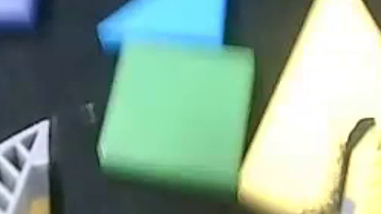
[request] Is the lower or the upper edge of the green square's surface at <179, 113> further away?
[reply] Upper.
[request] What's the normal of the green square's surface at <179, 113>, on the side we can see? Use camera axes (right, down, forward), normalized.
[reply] [-0.03, -0.35, -0.94]
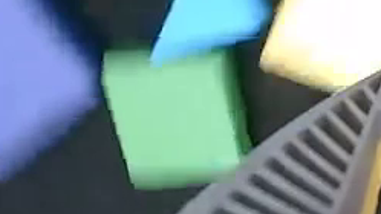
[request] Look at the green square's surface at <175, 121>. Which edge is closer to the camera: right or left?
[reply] Right.
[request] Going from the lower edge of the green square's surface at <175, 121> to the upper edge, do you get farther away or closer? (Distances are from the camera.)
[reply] Closer.
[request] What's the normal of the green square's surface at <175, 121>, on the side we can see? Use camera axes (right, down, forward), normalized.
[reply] [-0.40, 0.45, -0.80]
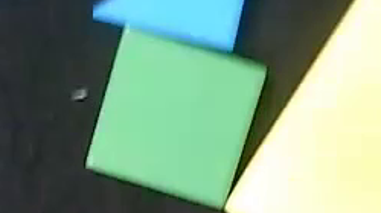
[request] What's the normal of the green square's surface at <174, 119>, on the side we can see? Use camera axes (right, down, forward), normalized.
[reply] [-0.07, 0.09, -0.99]
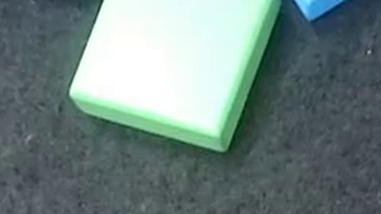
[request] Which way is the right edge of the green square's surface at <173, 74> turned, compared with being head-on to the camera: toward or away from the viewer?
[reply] Toward.
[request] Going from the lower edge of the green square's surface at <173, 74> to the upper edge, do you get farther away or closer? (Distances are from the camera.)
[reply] Farther away.
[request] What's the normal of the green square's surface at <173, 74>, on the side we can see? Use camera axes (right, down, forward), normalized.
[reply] [-0.24, -0.42, -0.87]
